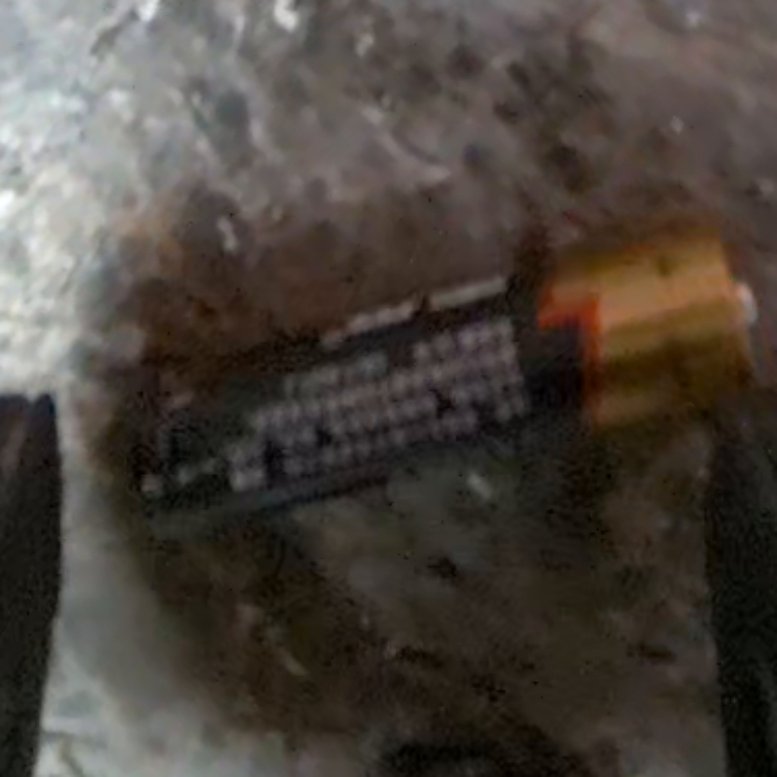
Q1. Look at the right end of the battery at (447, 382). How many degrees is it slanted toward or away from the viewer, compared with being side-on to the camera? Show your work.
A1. Ends: right (754, 301); left (132, 465)
Axis, left to right (right, down, forward): x=0.97, y=-0.22, z=-0.08
Result: toward by 3 deg

